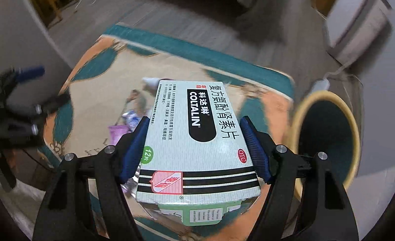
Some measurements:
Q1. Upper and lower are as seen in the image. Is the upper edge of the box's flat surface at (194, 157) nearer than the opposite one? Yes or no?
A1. No

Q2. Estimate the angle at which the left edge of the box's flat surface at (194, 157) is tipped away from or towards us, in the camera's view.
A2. 4 deg towards us

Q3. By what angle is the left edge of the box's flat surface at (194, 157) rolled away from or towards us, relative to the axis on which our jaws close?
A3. 3 deg towards us

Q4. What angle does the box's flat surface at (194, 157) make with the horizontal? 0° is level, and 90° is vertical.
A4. 32 deg

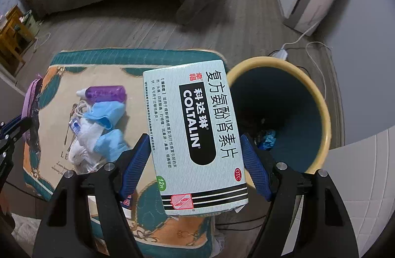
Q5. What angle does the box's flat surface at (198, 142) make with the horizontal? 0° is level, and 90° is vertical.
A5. 11 deg

